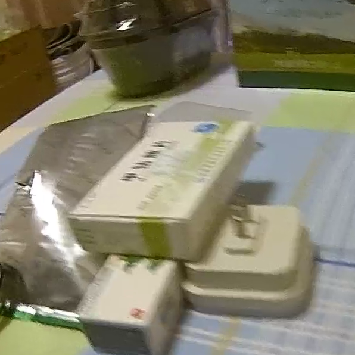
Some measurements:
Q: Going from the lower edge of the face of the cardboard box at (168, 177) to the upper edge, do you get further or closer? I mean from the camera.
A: Further.
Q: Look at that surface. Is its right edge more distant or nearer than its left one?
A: Nearer.
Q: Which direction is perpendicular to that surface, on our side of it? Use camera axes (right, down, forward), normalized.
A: [-0.20, -0.86, -0.46]
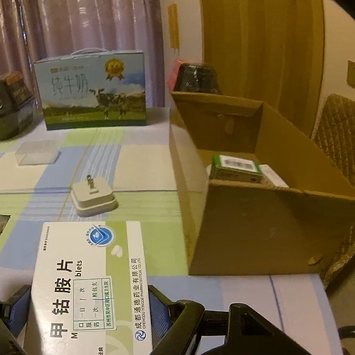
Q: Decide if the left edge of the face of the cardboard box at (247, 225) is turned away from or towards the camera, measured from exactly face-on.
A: Towards the camera.
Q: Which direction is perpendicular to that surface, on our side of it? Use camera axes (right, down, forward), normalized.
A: [0.09, 0.54, -0.84]
